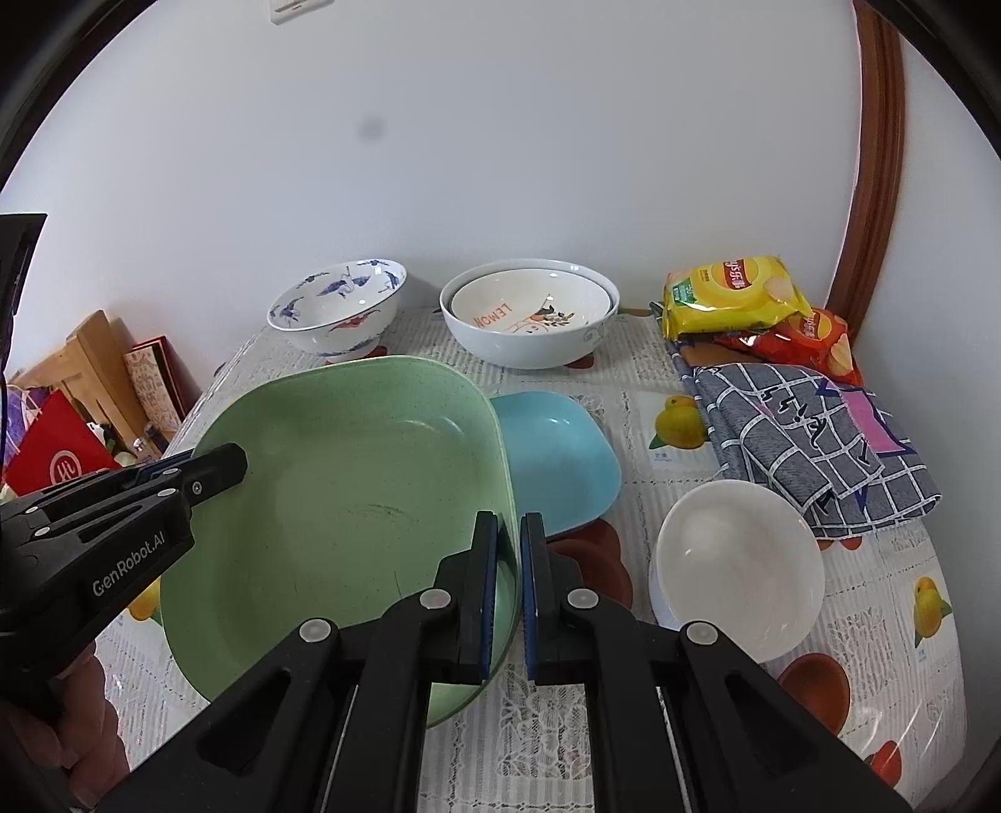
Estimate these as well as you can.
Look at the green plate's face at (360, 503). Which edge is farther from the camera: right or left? the left edge
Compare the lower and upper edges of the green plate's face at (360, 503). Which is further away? the upper edge
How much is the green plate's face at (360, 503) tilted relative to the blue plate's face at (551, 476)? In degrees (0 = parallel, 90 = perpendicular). 14 degrees
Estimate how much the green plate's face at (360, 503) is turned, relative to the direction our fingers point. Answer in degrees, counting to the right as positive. -8
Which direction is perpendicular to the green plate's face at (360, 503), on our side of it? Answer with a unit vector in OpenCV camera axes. x=-0.11, y=-0.52, z=-0.85
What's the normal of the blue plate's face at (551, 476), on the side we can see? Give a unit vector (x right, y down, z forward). x=-0.09, y=-0.71, z=-0.70
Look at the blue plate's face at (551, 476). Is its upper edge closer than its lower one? no
